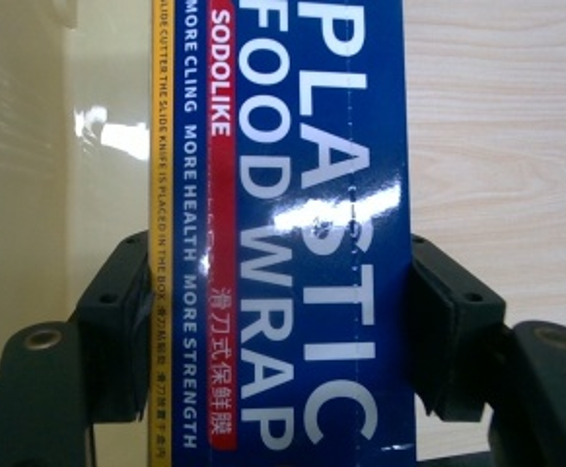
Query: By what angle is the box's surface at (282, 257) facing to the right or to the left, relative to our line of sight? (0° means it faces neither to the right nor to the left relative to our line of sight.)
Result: to the right by 11°
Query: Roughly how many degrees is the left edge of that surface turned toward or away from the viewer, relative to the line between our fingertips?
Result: toward the viewer by 4°
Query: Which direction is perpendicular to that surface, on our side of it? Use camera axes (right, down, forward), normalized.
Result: (0.19, -0.09, -0.98)
